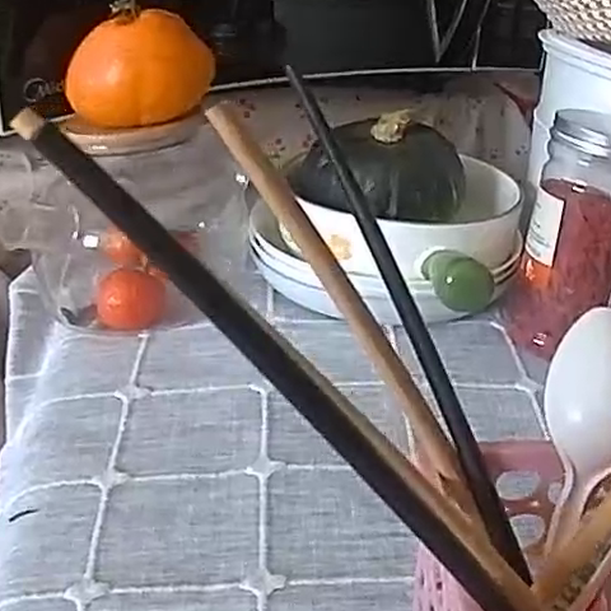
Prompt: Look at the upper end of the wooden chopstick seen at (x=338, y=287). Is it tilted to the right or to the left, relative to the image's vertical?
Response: Left.

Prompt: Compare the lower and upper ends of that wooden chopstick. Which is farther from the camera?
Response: Lower.

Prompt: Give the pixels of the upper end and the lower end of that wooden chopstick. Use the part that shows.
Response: (x=212, y=104) and (x=458, y=478)

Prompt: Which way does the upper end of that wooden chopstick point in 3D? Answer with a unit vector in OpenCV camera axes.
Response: [-0.54, -0.81, -0.22]

